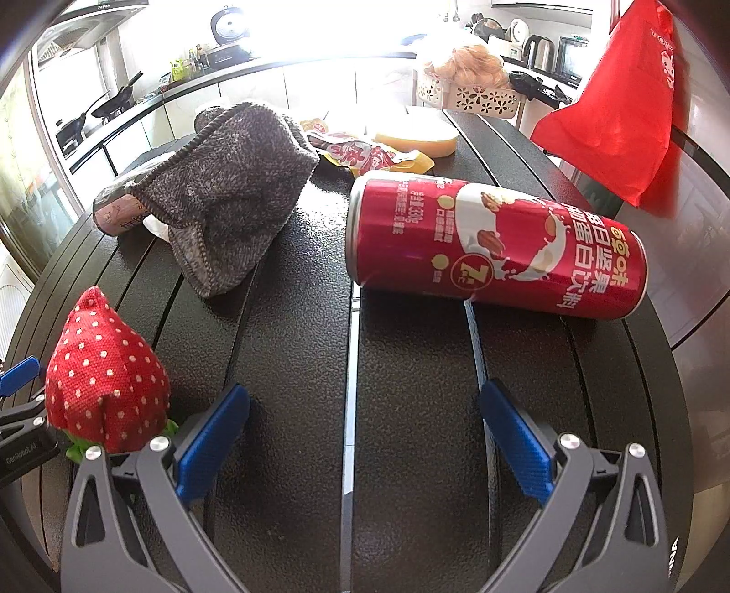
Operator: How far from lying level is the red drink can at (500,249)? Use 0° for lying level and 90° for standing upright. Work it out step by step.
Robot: Ends: left (347,220); right (644,295)
Axis, right to left (right, down, forward): [-0.98, -0.18, 0.10]
Up: [-0.02, -0.61, -0.79]
Result: 3°
